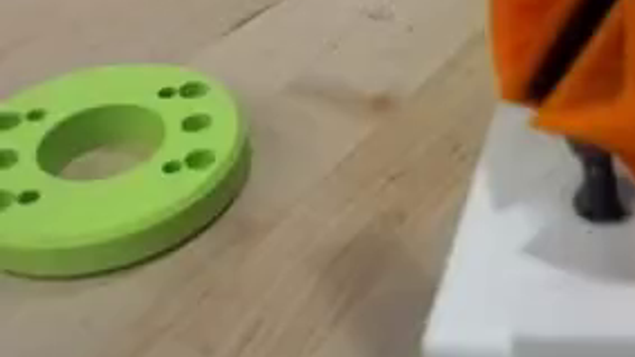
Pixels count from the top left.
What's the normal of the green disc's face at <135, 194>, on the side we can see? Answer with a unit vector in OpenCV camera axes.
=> x=-0.10, y=-0.66, z=-0.74
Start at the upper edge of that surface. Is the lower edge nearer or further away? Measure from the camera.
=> Nearer.
